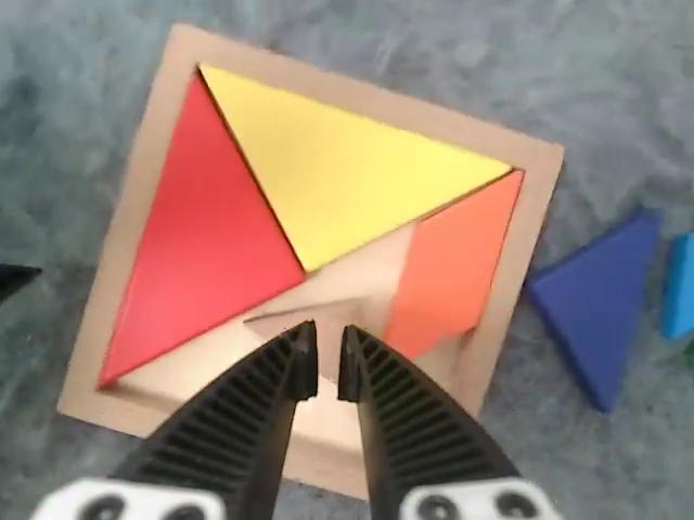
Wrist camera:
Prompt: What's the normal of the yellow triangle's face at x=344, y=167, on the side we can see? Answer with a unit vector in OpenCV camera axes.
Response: (0.02, 0.05, -1.00)

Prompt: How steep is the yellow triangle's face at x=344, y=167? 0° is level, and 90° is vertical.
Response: 0 degrees

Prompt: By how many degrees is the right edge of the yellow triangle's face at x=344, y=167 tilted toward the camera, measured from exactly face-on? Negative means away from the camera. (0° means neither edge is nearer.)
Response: -1

